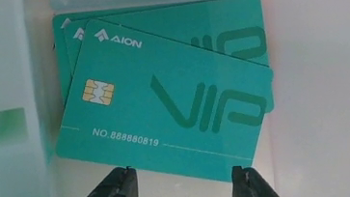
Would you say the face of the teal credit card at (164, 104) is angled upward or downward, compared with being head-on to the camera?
downward

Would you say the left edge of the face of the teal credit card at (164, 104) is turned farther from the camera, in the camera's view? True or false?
false

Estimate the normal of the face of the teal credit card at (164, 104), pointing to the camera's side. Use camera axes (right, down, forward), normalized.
x=0.30, y=0.17, z=-0.94

